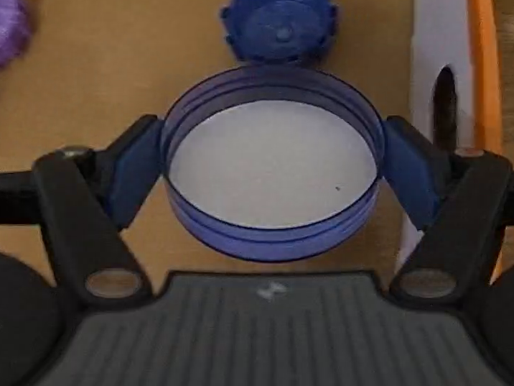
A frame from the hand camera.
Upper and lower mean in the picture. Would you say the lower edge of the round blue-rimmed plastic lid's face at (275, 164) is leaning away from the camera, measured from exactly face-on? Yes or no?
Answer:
No.
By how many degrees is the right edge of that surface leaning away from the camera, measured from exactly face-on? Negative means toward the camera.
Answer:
-7
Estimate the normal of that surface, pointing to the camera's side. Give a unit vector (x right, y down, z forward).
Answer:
[-0.12, -0.53, -0.84]
